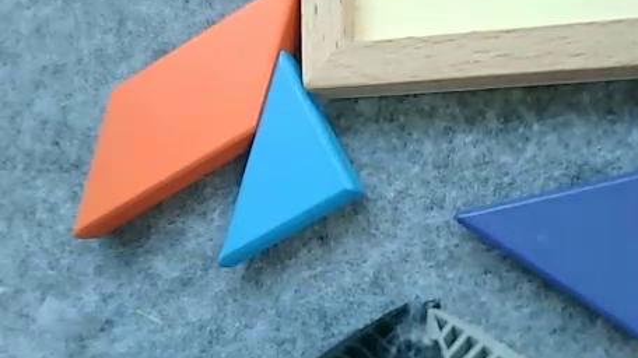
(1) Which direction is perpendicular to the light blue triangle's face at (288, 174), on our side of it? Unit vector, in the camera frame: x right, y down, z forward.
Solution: x=-0.36, y=-0.13, z=-0.92
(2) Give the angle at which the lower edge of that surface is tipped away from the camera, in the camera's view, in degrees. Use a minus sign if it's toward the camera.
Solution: -9
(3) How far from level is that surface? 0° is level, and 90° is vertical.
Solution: 1°
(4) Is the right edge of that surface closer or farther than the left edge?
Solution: Closer
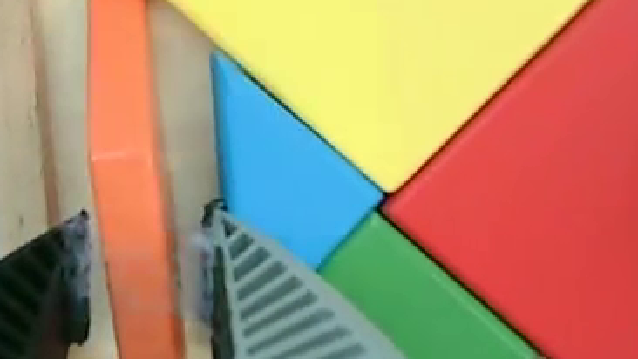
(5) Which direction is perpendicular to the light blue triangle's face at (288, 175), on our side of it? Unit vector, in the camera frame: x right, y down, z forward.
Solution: x=0.12, y=0.24, z=-0.96
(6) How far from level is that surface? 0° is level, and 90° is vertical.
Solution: 2°
